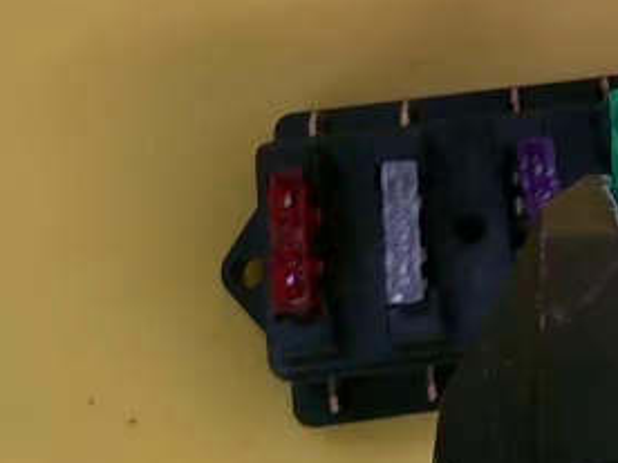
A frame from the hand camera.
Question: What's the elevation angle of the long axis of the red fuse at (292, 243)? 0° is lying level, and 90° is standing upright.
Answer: 5 deg.

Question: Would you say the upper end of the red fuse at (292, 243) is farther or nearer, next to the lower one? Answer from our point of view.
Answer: Farther.

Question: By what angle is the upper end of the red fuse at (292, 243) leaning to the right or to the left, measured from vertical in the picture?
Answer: To the left by 4 deg.

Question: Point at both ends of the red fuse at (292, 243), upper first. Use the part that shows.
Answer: (287, 170) and (297, 318)

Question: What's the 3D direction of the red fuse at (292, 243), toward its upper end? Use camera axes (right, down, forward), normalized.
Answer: [-0.08, -0.97, 0.22]

